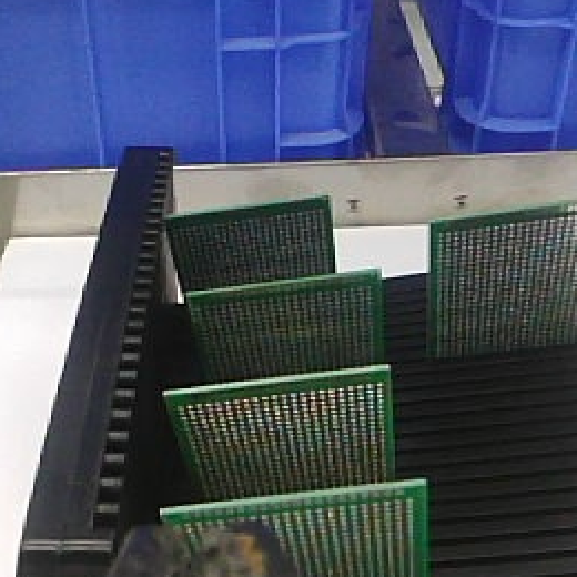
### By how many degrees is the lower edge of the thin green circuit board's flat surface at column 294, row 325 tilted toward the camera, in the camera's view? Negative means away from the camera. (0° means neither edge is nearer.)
-44

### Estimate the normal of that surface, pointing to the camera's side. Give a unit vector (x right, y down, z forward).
[0.13, 0.66, -0.74]

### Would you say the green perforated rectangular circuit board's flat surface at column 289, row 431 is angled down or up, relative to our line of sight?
Down

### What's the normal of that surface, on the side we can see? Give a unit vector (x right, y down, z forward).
[0.14, 0.67, -0.73]

